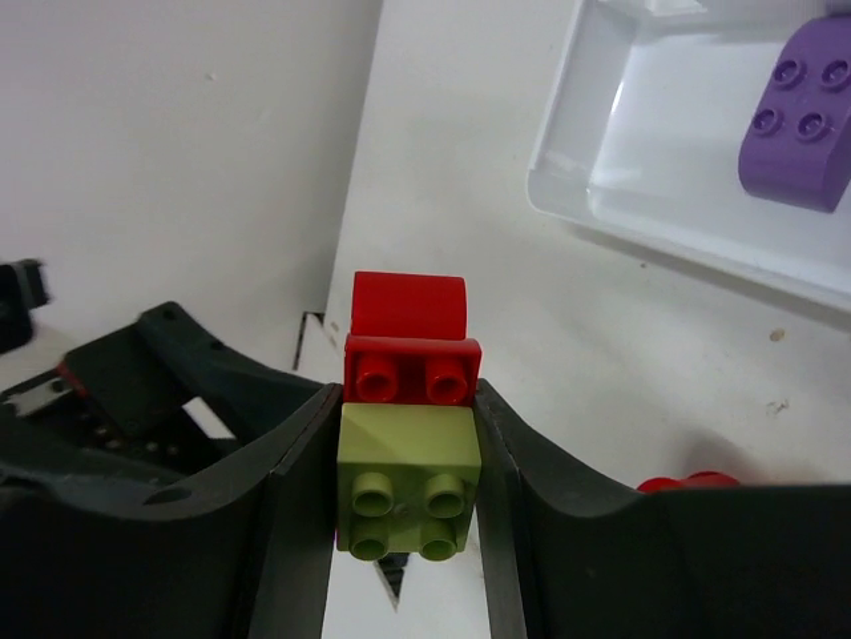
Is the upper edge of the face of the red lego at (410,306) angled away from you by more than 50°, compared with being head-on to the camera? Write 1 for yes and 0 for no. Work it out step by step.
Normal (right, down, forward): (0.04, -0.51, -0.86)
Result: 0
